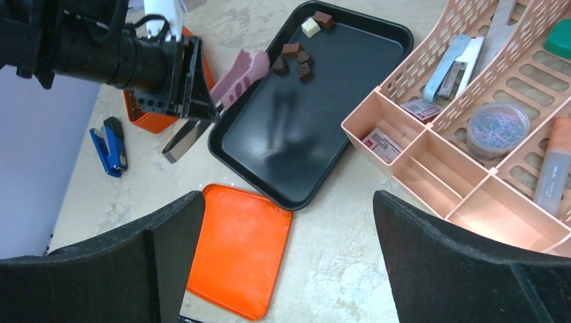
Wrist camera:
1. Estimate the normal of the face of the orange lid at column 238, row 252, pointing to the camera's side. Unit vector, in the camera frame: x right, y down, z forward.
x=-0.41, y=-0.27, z=-0.87
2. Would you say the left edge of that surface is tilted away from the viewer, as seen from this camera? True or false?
true
